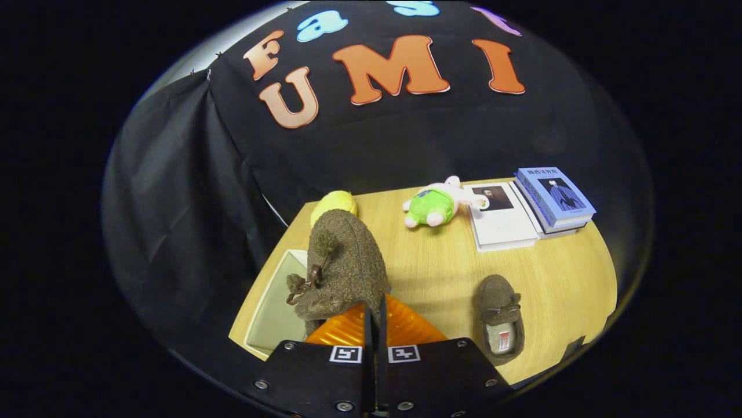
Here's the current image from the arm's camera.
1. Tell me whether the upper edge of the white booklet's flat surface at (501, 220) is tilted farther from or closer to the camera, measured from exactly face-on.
farther from the camera
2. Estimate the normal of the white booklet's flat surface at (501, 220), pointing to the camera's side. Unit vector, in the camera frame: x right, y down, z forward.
[-0.32, -0.74, -0.59]
